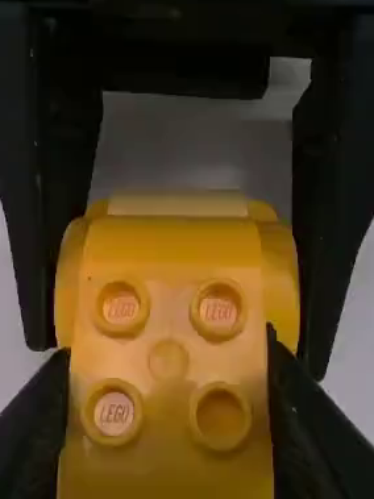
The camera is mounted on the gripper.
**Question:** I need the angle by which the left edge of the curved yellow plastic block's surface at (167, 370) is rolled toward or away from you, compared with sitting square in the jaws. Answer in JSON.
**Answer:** {"direction": "away", "degrees": 2}

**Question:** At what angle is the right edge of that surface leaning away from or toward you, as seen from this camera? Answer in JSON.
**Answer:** {"direction": "toward", "degrees": 2}

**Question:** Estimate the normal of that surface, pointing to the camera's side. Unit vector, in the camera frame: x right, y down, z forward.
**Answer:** [0.00, -0.29, -0.96]

